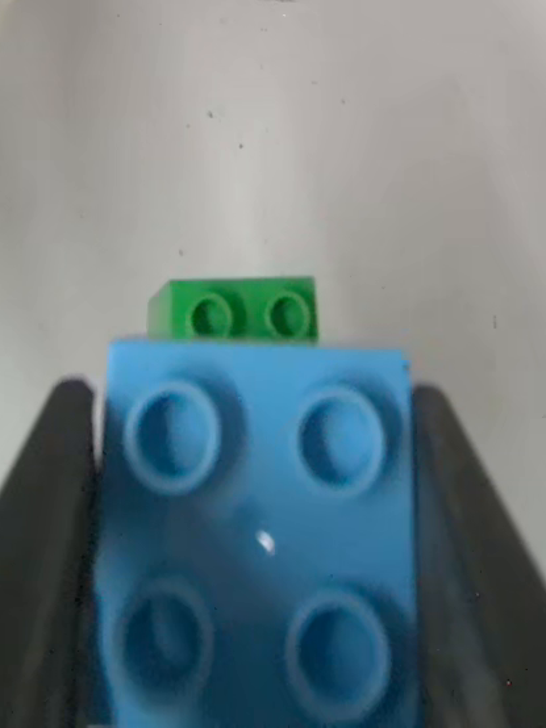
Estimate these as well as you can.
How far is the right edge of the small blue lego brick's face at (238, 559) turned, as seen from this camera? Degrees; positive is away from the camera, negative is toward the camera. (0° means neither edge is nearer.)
2
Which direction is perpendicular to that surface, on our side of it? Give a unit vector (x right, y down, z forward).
x=0.08, y=0.02, z=-1.00
